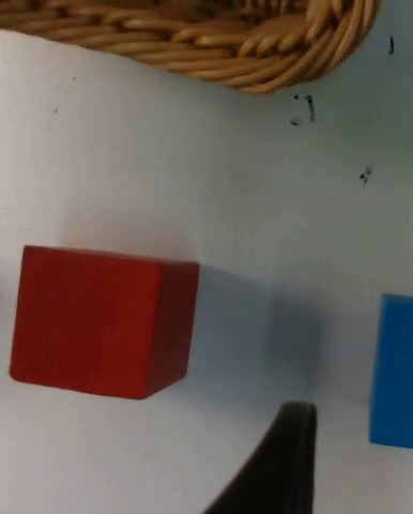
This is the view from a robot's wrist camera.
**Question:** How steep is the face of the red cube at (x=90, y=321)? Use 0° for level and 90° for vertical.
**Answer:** 1 deg

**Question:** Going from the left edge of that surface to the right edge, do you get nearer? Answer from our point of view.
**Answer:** yes

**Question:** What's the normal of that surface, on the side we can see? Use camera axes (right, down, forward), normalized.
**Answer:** x=-0.27, y=-0.04, z=-0.96

